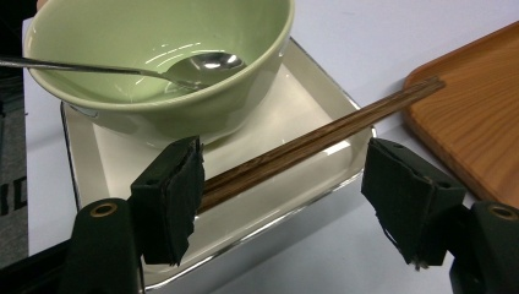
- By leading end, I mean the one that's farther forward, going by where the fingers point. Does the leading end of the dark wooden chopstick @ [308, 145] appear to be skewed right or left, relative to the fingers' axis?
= right
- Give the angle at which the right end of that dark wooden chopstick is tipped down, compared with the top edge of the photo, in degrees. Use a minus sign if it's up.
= -26
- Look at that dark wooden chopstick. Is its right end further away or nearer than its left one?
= further away
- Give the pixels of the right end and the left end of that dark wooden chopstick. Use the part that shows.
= [442, 79] and [193, 201]
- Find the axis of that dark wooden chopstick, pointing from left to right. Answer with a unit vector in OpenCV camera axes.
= x=0.88, y=-0.41, z=0.22
